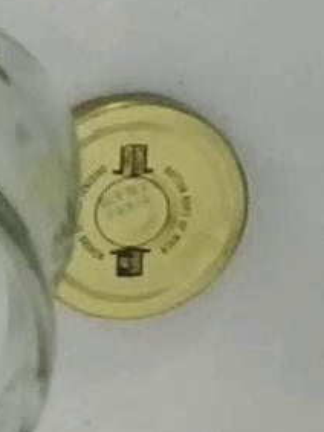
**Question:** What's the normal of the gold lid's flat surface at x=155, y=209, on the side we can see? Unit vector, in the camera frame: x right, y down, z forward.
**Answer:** (0.29, 0.35, -0.89)

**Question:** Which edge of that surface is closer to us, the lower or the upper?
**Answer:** the upper edge

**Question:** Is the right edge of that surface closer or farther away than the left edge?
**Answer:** farther away

